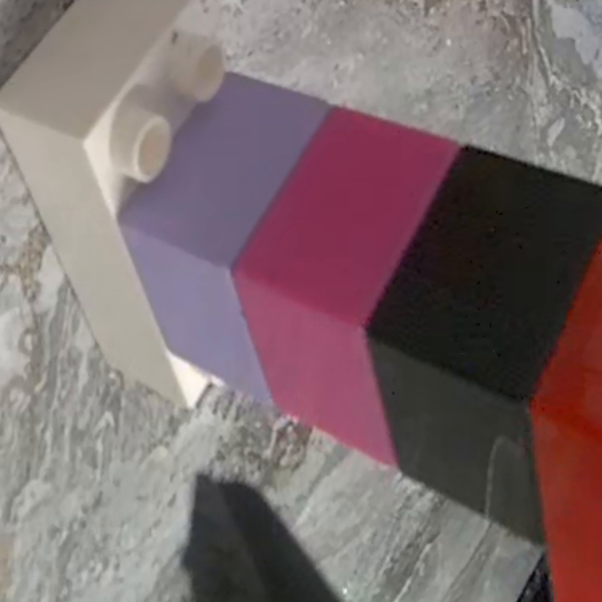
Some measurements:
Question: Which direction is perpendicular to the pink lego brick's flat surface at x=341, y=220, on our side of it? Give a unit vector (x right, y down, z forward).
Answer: x=-0.11, y=-0.52, z=-0.84

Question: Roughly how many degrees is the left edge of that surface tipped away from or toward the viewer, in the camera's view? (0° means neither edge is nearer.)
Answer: 7 degrees away

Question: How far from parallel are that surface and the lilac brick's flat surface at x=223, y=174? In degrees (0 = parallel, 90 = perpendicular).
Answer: 1 degree

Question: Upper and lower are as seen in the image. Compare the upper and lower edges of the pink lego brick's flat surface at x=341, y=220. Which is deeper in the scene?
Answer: upper

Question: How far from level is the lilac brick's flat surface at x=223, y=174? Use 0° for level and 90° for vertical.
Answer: 87 degrees

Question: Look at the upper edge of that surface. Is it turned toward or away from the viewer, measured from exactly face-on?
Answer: away

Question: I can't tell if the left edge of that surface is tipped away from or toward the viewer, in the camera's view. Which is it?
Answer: away

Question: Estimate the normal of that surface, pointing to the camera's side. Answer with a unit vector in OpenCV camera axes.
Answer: x=-0.13, y=-0.52, z=-0.84

